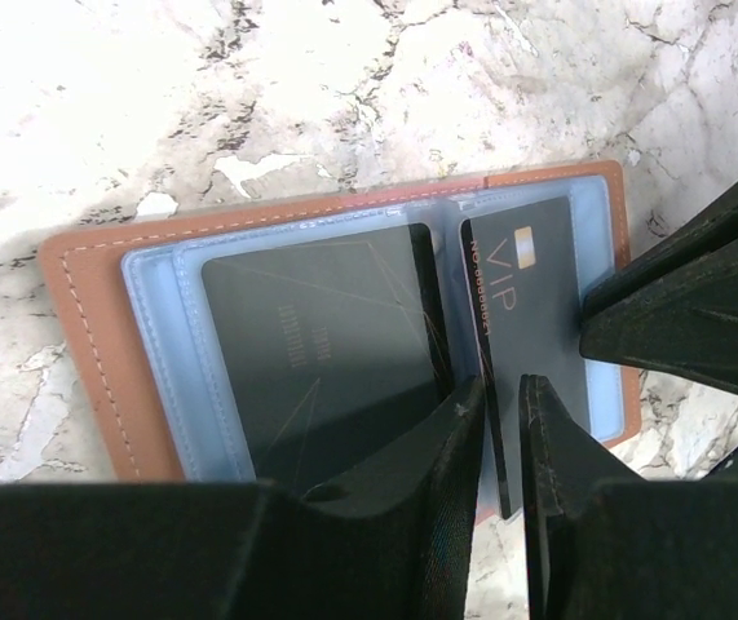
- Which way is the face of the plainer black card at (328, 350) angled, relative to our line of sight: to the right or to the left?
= To the right
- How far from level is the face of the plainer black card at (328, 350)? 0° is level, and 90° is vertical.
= 1°
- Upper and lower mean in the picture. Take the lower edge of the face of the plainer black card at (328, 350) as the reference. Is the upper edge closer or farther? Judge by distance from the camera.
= Closer
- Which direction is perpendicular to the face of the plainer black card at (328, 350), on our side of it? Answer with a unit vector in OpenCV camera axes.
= (0.40, 0.10, -0.91)
